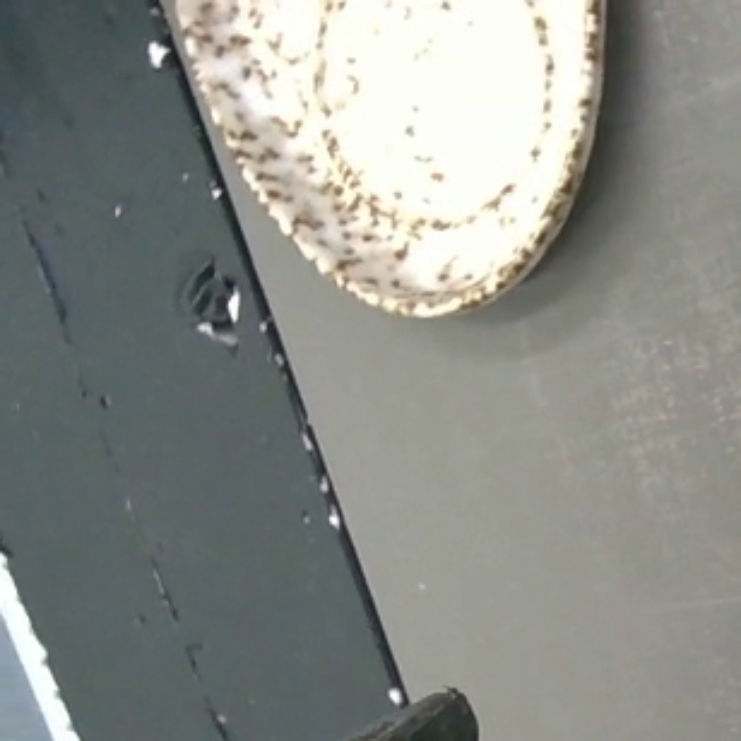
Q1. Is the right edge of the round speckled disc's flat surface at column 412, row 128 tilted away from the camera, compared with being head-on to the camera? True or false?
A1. False

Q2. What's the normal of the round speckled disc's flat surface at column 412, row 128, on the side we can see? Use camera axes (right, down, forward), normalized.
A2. (-0.58, -0.01, -0.81)

